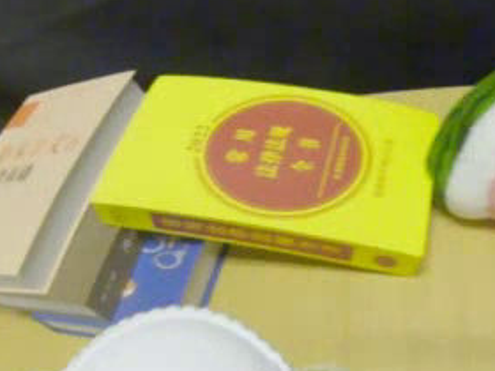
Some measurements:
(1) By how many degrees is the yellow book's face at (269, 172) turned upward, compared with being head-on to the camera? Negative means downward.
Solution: 38
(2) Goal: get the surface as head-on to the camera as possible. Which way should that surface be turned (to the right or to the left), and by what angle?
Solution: turn it right by 1°
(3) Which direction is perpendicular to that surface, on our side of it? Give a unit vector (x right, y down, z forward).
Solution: (-0.05, -0.59, -0.81)
